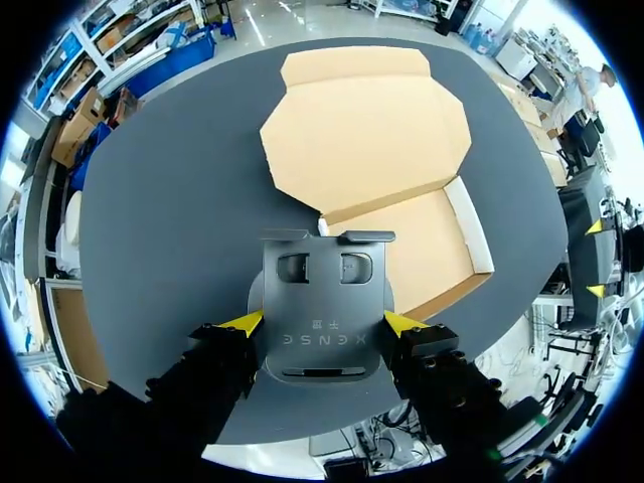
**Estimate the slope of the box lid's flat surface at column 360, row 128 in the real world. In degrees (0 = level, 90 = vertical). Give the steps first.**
Normal (right, down, forward): (0.18, 0.29, -0.94)
Up: (0.03, -0.14, -0.99)
Result: 27°

